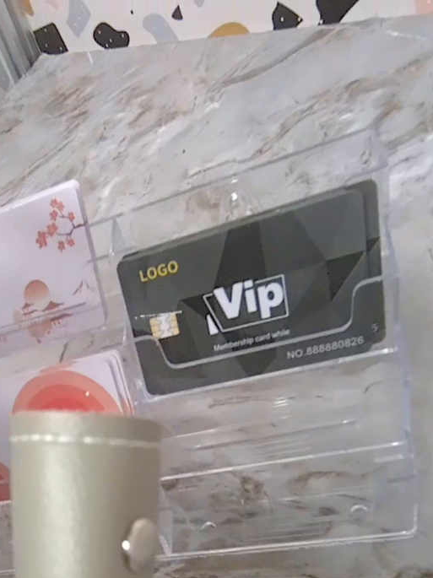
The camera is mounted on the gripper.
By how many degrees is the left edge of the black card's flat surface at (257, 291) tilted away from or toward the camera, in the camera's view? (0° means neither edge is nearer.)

0°.

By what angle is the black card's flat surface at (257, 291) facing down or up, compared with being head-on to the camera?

Down by 12°.

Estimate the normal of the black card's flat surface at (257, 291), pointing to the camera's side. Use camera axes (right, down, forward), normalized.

x=-0.07, y=0.21, z=-0.98

